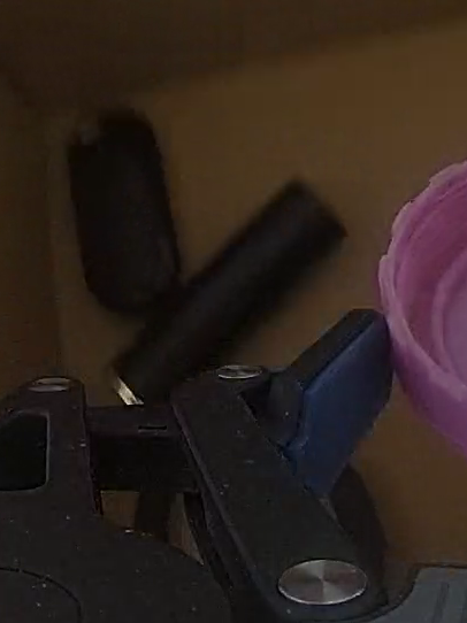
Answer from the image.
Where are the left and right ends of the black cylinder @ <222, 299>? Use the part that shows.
<123, 395> and <325, 203>

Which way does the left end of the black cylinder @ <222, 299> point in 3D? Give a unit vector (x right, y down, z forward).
[-0.73, 0.68, 0.02]

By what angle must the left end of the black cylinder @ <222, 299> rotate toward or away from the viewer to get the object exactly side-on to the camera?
Turn it toward the viewer by 1 degree

